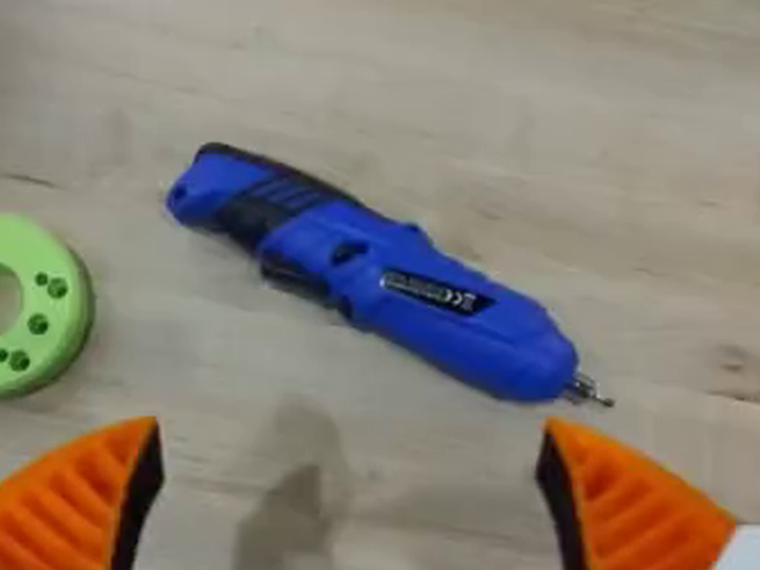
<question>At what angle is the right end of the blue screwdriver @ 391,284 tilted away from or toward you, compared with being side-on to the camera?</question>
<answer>0 degrees.</answer>
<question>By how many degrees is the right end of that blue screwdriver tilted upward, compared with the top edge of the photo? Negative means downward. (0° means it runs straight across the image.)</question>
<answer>-30</answer>
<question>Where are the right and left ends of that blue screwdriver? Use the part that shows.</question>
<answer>600,405 and 182,163</answer>
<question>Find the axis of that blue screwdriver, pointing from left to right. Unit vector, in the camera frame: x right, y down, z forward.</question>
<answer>x=0.87, y=0.50, z=-0.01</answer>
